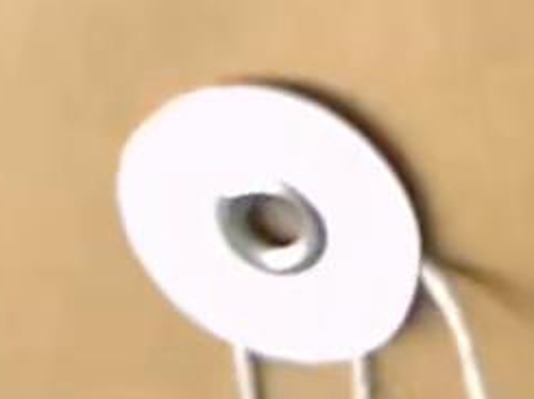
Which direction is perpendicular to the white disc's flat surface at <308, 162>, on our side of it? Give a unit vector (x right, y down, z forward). x=-0.36, y=0.56, z=-0.75
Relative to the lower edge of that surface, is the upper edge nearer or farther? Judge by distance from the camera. Nearer
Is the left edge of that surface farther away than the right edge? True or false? True
